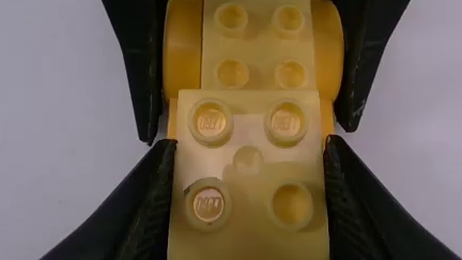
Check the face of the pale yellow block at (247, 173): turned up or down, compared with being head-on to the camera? Up
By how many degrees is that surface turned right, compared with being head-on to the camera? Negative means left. 6
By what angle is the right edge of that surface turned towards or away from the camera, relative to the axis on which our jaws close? Away from the camera by 6 deg
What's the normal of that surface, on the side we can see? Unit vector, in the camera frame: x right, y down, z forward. (0.06, -0.26, -0.96)
